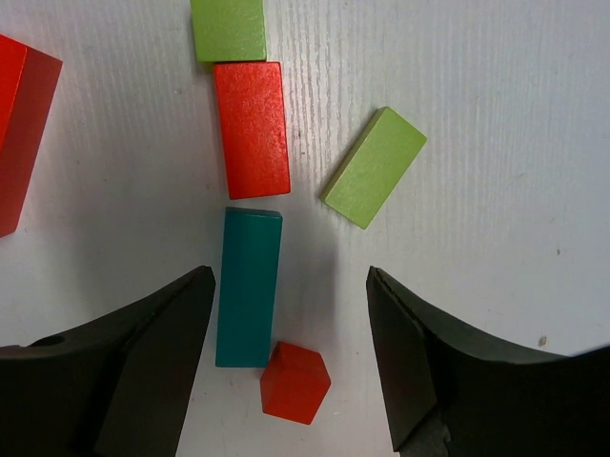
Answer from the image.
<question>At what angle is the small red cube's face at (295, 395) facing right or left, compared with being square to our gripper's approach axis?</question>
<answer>Right by 11°.</answer>
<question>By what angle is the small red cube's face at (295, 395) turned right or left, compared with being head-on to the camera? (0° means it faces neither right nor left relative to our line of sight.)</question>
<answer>Right by 8°.</answer>
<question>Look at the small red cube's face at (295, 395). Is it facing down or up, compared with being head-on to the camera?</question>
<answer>Down.</answer>
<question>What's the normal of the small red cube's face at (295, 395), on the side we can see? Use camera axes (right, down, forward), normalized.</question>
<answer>x=0.14, y=0.15, z=-0.98</answer>
